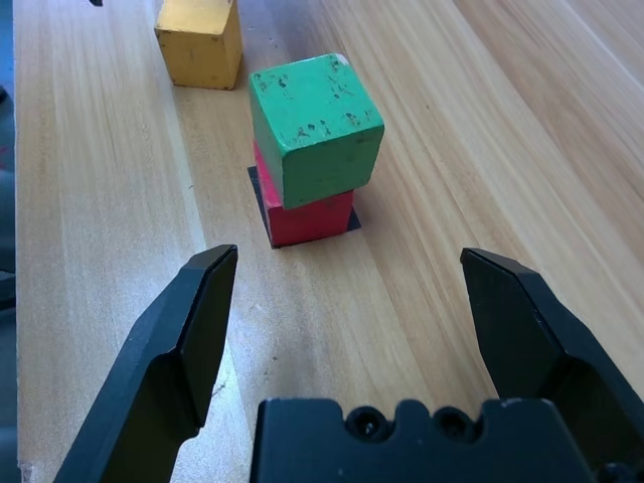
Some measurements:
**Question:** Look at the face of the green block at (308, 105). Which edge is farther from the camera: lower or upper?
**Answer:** The upper edge.

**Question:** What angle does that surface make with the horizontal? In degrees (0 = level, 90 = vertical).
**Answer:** 1 degree.

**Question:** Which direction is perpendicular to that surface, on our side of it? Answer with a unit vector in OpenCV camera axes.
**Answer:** (0.06, -0.43, -0.90)

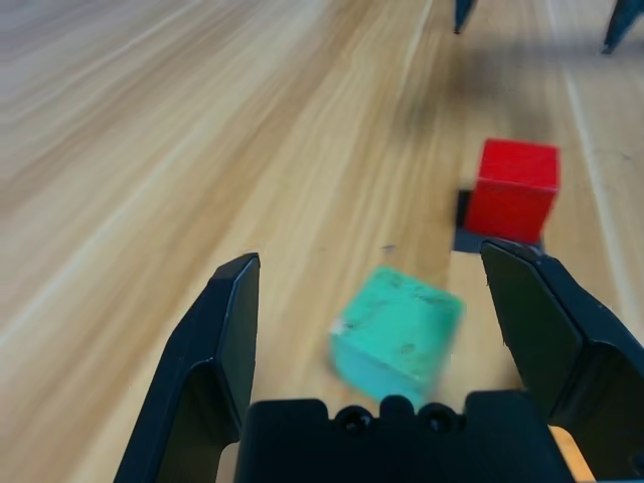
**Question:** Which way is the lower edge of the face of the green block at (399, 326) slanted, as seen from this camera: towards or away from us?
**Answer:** Towards us.

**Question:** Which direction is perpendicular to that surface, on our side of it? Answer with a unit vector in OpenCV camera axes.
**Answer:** (-0.09, -0.68, -0.73)

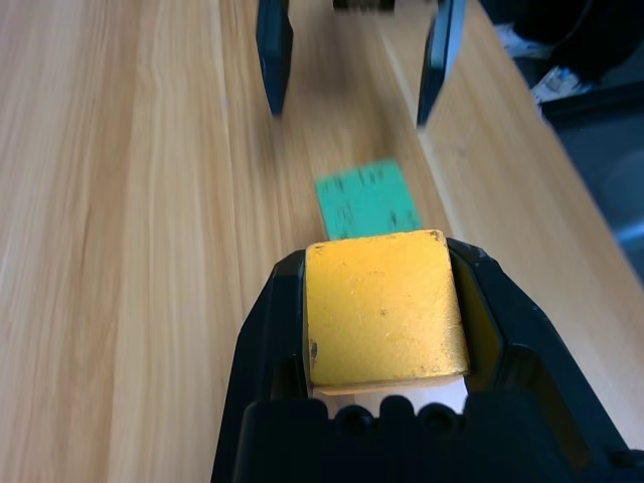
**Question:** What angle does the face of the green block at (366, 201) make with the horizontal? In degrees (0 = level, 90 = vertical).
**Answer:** 2 degrees.

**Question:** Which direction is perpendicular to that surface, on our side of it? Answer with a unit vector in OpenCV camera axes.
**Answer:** (-0.10, -0.47, -0.88)

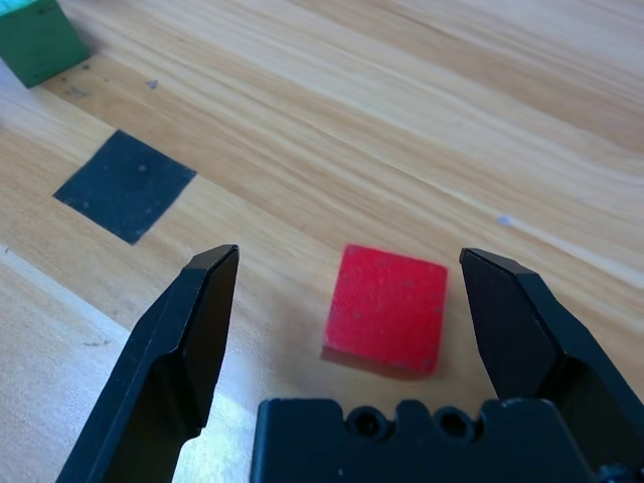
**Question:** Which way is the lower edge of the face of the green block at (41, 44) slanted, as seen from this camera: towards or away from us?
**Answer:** Away from us.

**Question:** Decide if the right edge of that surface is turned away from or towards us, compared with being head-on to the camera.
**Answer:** Away from us.

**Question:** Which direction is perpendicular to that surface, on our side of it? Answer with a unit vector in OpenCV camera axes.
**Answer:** (0.65, 0.67, -0.34)

